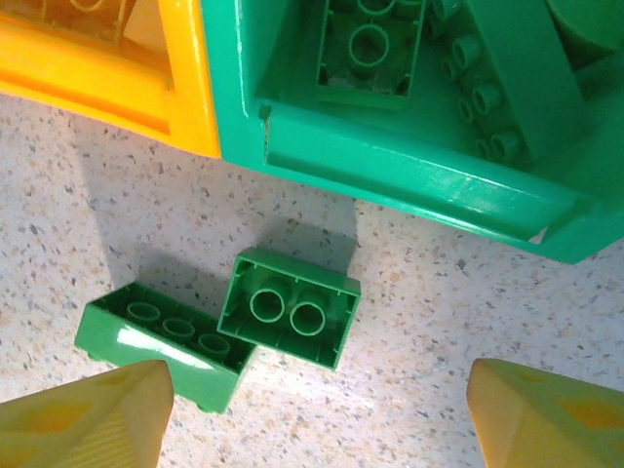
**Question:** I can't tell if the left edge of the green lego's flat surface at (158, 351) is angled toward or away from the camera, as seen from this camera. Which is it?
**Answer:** away from the camera

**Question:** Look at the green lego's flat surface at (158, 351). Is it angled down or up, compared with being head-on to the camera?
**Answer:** down

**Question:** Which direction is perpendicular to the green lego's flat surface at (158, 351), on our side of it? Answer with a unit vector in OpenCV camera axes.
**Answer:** (-0.11, 0.15, -0.98)

